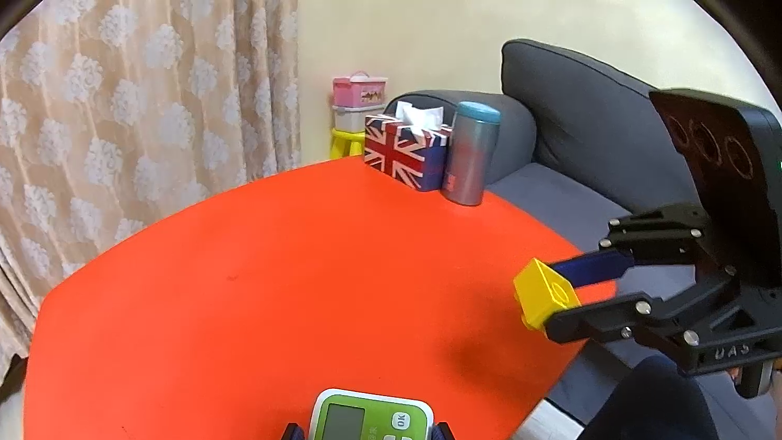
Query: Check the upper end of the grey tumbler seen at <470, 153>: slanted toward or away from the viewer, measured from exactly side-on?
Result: toward the viewer
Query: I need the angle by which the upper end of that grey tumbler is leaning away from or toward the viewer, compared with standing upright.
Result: 0°
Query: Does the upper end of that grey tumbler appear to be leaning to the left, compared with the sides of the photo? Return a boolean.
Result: false
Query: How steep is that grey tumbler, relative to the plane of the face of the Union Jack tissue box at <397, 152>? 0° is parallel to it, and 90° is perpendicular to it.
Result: 0°
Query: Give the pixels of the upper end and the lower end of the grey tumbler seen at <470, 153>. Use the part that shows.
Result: <478, 103> and <461, 204>
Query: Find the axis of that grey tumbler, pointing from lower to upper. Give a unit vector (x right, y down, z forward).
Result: [0.06, -0.88, -0.48]
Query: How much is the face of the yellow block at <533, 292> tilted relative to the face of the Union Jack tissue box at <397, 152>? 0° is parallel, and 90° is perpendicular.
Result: 46°
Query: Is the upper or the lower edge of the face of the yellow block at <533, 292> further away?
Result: the upper edge
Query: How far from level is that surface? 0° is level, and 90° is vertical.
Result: 59°
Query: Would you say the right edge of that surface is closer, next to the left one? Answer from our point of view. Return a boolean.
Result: true
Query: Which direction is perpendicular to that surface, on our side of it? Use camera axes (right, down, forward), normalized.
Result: [-0.82, -0.49, -0.31]
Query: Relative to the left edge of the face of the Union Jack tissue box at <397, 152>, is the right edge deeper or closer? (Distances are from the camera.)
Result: closer
